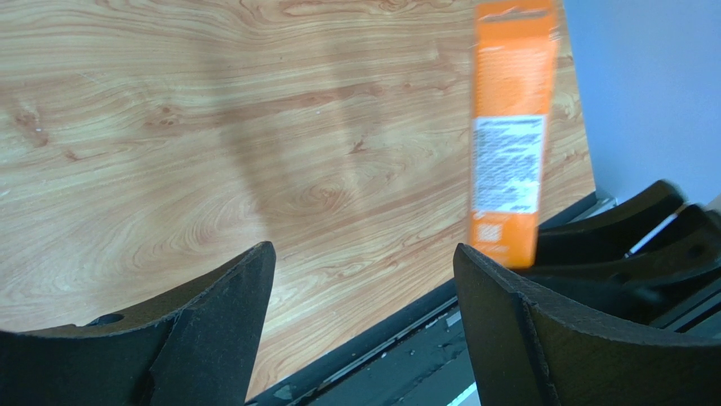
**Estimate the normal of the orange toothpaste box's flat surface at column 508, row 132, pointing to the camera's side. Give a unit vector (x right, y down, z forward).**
(-0.22, 0.39, -0.89)

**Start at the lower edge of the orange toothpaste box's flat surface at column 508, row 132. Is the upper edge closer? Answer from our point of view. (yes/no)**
Yes.

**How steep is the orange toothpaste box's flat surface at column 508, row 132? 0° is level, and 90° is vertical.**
50°.

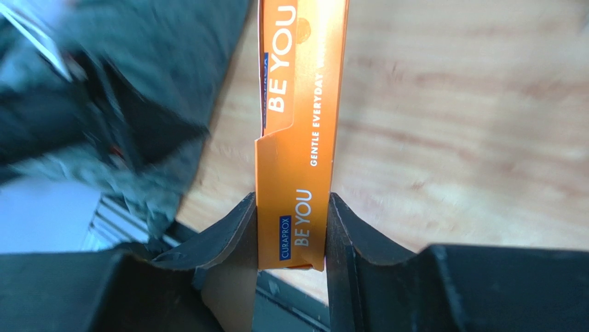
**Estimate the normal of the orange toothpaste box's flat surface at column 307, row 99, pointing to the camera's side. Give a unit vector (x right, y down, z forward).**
(-0.11, 0.27, -0.96)

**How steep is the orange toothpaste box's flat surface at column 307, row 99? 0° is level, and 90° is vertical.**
34°.

